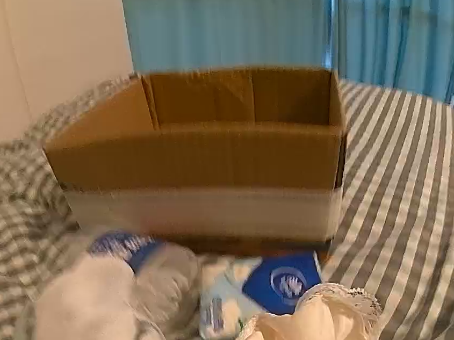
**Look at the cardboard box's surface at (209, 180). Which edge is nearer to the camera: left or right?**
The right edge

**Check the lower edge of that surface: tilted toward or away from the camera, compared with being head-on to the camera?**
Away from the camera

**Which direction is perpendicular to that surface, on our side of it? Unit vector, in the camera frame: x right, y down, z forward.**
(-0.19, 0.49, -0.85)

